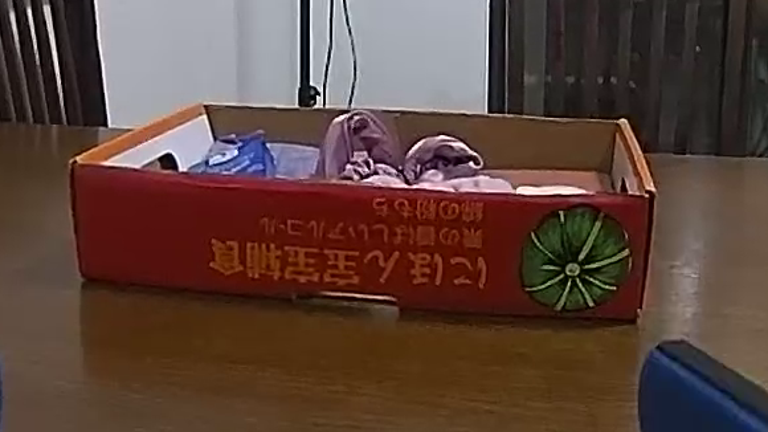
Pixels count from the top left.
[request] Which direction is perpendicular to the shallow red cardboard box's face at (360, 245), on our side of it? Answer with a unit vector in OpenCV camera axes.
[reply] x=-0.18, y=0.27, z=-0.94
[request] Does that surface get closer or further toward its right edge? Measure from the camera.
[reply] closer
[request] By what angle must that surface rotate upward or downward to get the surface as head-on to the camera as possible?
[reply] turn it 18 degrees upward
